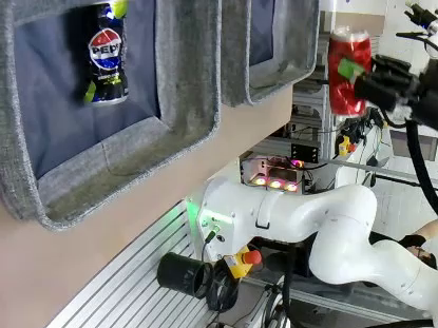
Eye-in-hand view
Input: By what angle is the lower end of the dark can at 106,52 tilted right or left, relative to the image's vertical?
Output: right by 1 degree
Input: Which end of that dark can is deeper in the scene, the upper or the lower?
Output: lower
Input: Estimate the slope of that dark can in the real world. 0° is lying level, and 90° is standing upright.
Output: 3 degrees
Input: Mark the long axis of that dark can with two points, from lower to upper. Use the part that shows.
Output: 109,104 and 107,1
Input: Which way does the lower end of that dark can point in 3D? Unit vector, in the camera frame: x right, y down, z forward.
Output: [0.01, 0.90, 0.44]
